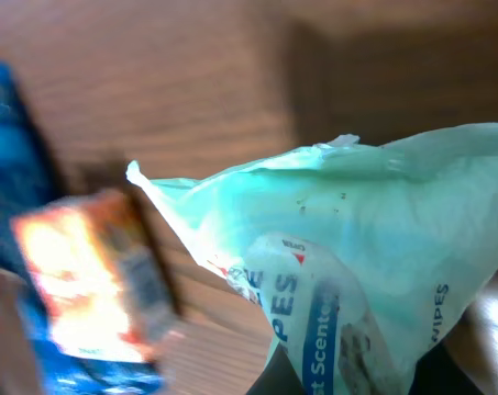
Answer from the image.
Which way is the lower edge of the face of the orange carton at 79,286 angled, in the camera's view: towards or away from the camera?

Away from the camera.

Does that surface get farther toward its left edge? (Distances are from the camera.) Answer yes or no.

Yes.

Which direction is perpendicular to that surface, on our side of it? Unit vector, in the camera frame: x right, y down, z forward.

[-0.54, 0.21, -0.82]

